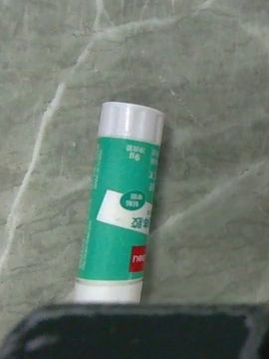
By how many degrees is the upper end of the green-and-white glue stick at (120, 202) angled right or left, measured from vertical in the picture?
7 degrees right
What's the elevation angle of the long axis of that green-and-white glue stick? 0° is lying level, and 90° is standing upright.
0 degrees
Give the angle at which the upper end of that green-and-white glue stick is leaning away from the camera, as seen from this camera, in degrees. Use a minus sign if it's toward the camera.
0
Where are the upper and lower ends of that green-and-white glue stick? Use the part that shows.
(133, 104) and (108, 303)
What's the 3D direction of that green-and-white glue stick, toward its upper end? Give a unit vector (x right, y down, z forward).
x=0.11, y=-0.99, z=0.05
